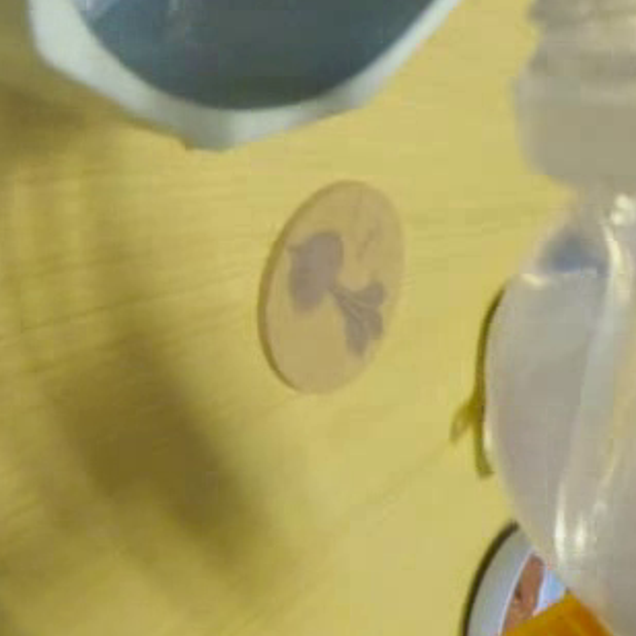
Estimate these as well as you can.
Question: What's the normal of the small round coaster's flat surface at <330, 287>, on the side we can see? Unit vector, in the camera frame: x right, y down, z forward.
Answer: (0.77, 0.26, -0.59)

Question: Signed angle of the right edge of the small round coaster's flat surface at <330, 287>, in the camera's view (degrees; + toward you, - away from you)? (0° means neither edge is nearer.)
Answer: -53

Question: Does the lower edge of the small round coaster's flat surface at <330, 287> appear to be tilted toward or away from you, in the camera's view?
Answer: away

